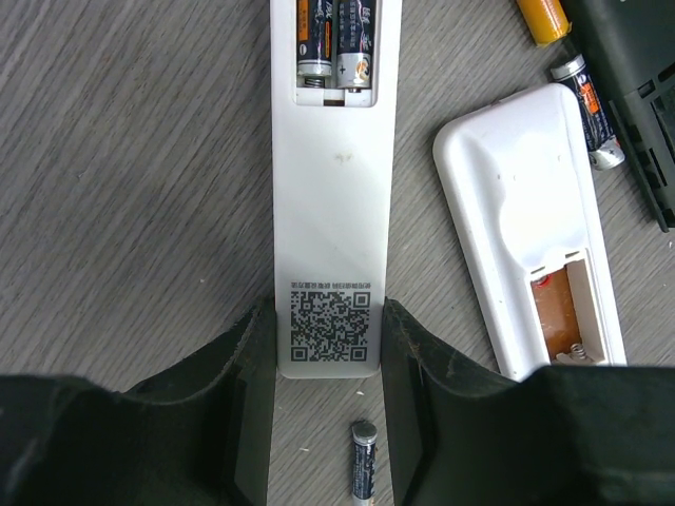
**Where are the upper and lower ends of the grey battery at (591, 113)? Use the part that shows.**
(570, 59) and (612, 167)

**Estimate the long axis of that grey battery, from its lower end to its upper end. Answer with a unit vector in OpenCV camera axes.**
x=-0.55, y=-0.75, z=-0.36

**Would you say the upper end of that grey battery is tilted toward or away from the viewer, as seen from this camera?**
toward

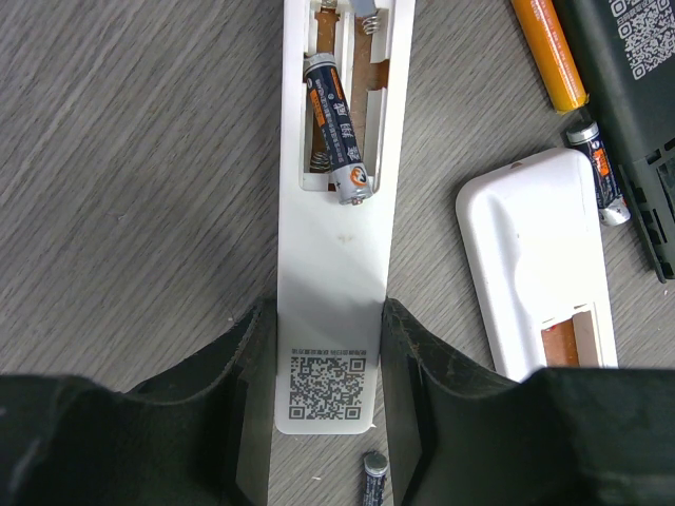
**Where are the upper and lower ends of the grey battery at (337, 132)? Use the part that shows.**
(316, 54) and (356, 204)

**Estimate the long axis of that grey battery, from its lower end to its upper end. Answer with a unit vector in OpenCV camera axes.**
x=-0.26, y=-0.96, z=-0.09

